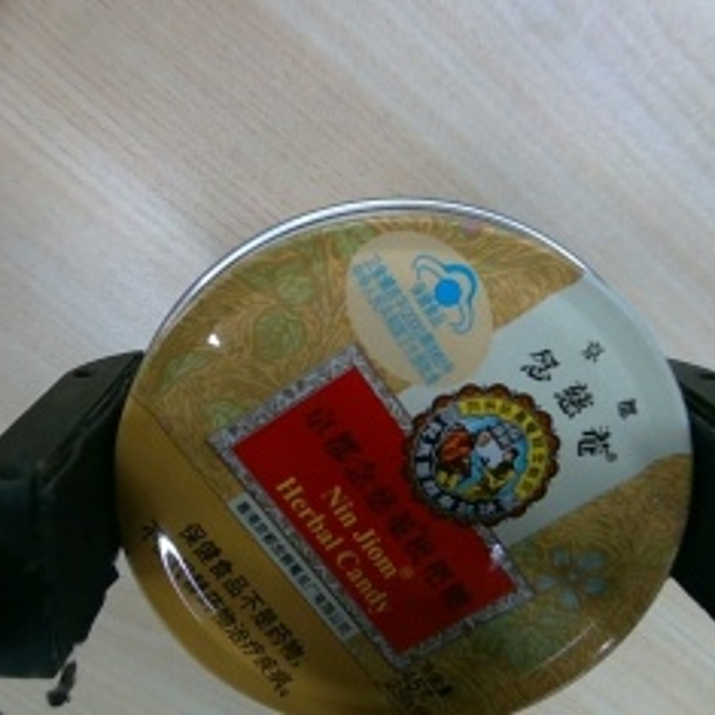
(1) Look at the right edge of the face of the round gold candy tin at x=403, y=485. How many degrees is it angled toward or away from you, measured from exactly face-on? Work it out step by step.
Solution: Normal (right, down, forward): x=0.01, y=0.22, z=-0.98
Result: away by 5°
